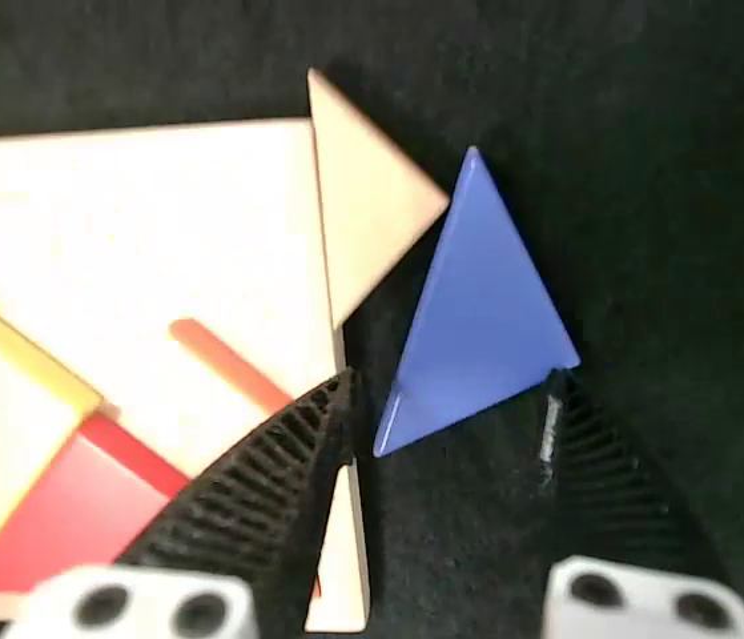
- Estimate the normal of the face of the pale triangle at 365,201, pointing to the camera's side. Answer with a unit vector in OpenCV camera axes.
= x=-0.16, y=0.36, z=-0.92
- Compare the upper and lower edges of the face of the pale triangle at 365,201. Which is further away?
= The lower edge.
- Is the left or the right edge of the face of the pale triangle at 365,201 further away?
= The left edge.
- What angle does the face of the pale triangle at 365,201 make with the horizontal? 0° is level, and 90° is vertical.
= 3 degrees.
